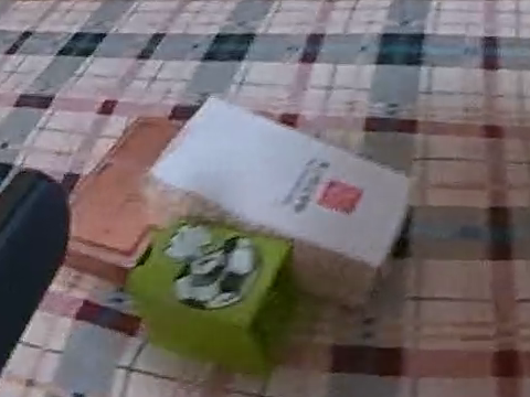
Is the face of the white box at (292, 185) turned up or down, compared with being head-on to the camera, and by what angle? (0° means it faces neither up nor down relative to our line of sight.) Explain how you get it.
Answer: Normal (right, down, forward): x=0.08, y=-0.60, z=-0.79
Result: 38° up
